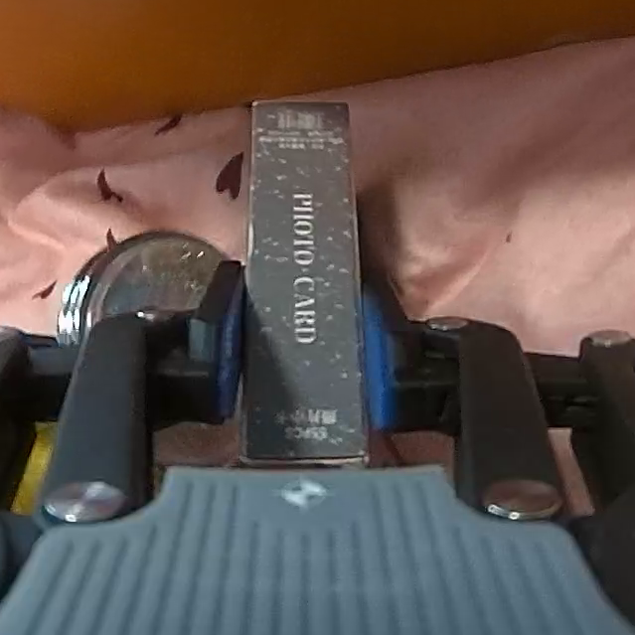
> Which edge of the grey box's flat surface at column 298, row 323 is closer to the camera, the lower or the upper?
lower
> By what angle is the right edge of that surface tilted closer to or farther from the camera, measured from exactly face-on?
3° farther
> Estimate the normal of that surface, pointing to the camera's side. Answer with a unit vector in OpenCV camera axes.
(0.06, -0.53, -0.85)
